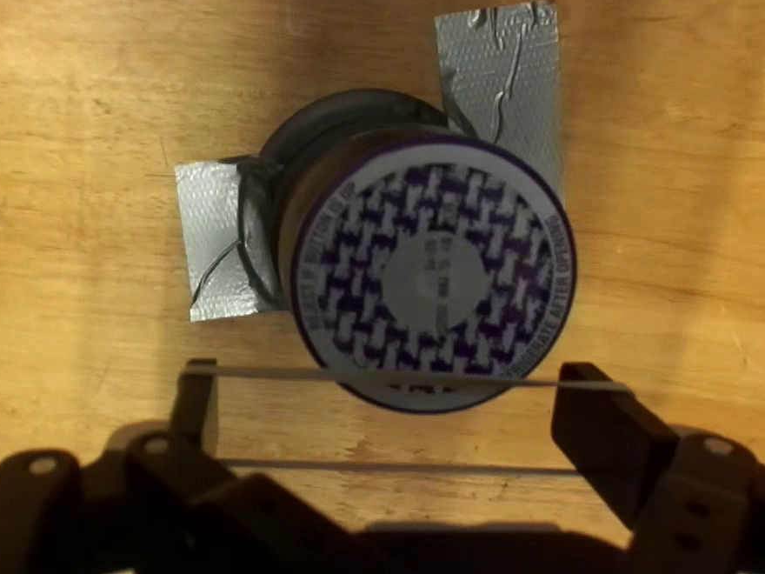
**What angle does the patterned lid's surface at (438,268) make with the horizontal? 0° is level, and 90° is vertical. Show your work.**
Normal (right, down, forward): x=0.14, y=0.21, z=-0.97
Up: x=0.14, y=0.22, z=-0.97
Result: 0°

